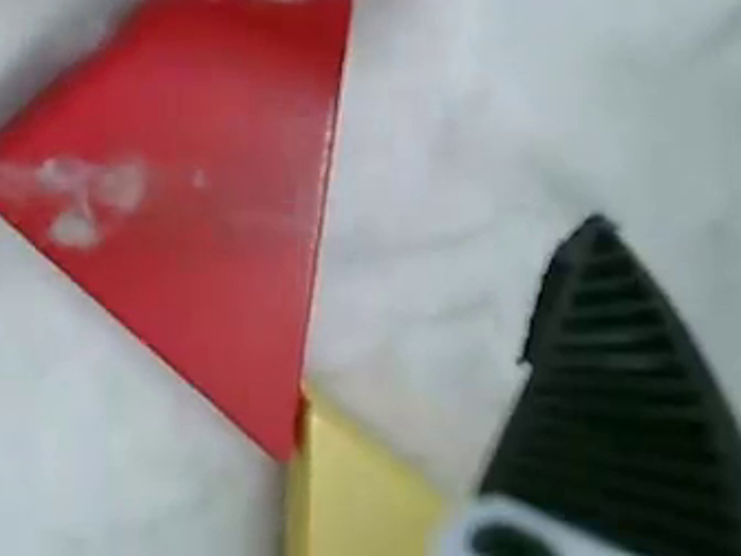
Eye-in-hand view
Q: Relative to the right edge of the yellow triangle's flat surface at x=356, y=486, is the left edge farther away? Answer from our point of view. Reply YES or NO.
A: NO
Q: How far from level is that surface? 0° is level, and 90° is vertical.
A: 6°
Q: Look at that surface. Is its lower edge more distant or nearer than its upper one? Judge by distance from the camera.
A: more distant
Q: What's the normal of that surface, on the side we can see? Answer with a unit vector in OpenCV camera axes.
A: x=0.47, y=0.40, z=-0.79
